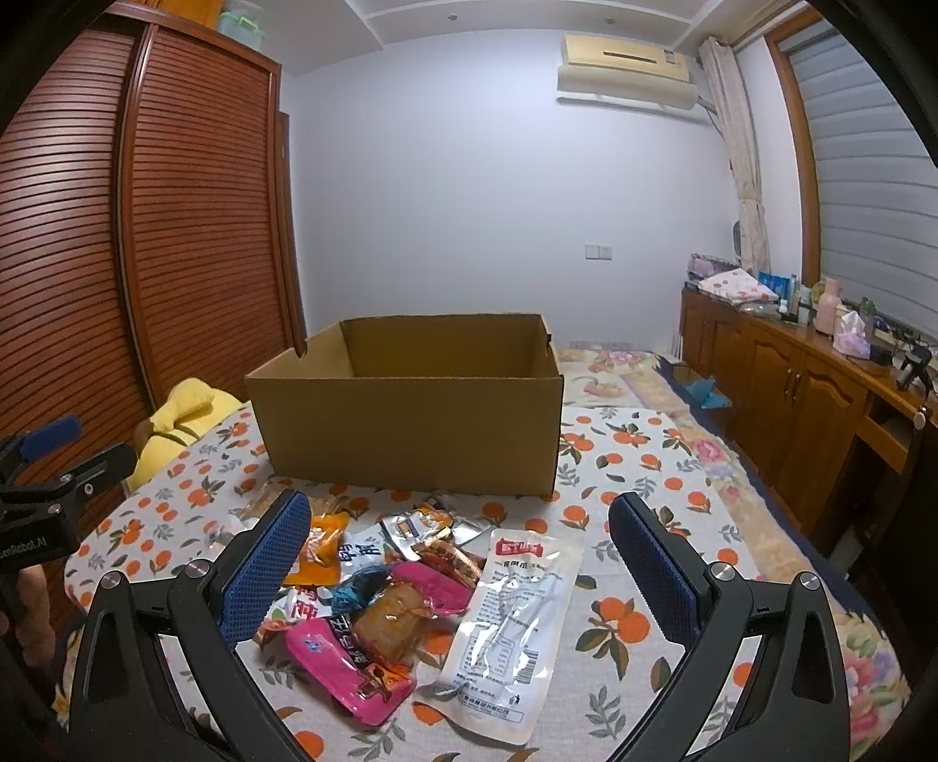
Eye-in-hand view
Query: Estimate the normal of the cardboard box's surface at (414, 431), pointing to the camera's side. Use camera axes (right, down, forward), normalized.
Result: [-0.11, 0.43, -0.90]
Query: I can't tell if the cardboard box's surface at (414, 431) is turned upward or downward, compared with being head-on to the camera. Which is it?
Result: Down
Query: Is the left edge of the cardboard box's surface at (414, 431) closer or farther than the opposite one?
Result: Farther
